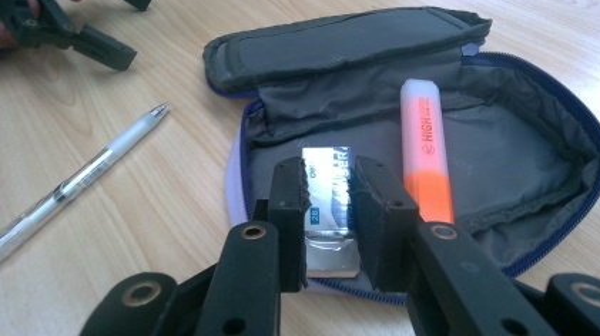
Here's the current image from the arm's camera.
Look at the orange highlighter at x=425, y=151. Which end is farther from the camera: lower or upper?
upper
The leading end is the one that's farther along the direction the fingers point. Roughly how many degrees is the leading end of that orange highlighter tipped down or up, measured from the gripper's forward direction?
39 deg up
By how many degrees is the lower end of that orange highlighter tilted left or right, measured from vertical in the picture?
6 deg right
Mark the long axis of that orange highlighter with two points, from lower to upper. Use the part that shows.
x=433, y=224 and x=416, y=78
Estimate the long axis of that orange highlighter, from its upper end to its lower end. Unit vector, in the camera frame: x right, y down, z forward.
x=-0.13, y=0.83, z=-0.54
